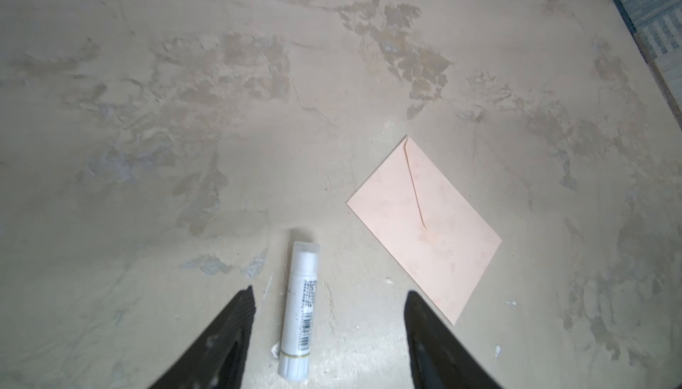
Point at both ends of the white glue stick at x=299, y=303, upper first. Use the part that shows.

x=306, y=242 and x=292, y=380

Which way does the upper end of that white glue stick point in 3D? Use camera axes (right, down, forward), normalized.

[0.08, -0.99, 0.11]

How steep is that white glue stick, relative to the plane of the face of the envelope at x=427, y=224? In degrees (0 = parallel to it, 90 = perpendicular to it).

4 deg

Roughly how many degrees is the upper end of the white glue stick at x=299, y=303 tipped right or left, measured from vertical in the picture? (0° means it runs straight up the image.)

6 deg right

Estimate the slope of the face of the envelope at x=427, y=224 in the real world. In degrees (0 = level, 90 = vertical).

0 deg

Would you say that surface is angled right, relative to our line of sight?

yes

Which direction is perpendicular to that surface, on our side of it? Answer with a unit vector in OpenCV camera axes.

[0.26, -0.16, -0.95]

